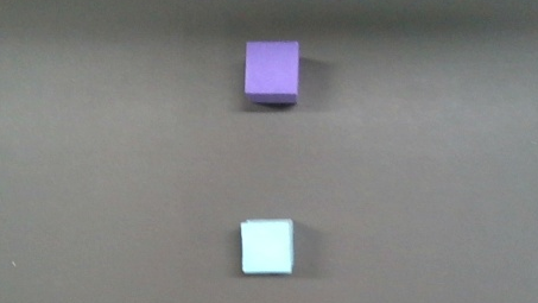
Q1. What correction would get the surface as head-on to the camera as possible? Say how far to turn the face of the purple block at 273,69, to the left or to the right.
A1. Turn it 7° to the right

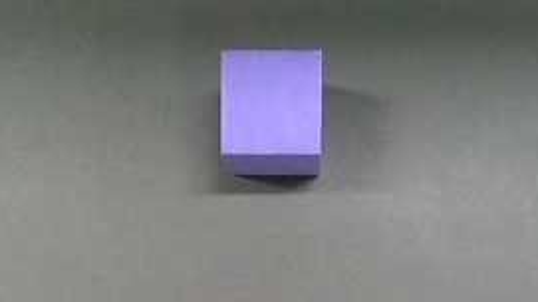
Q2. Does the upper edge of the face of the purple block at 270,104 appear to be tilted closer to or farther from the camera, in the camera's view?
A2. Farther from the camera

